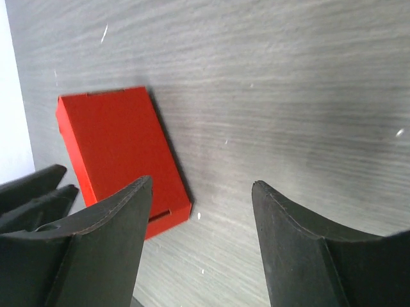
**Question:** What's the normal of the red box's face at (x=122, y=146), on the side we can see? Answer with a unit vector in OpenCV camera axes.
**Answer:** [0.52, -0.31, -0.80]

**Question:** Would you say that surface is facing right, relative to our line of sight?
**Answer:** Yes.

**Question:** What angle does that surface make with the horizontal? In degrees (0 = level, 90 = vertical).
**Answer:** 80°.

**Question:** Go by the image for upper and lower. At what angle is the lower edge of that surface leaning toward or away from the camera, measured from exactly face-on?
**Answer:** Toward by 20°.

